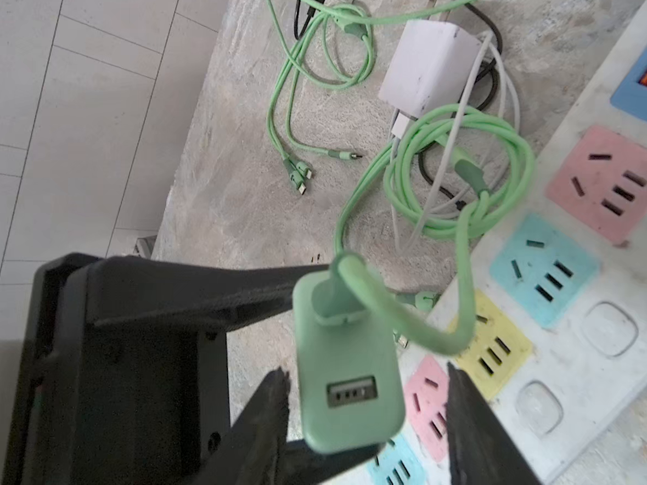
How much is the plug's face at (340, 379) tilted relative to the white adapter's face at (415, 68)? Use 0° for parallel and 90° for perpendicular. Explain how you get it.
Normal (right, down, forward): (0.01, -0.22, -0.97)
Other normal: (-0.84, -0.08, -0.53)
Result: 58 deg.

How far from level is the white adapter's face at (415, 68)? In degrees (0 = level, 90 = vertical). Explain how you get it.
Normal (right, down, forward): (-0.84, -0.08, -0.53)
Up: (-0.76, -0.05, -0.64)
Result: 8 deg.

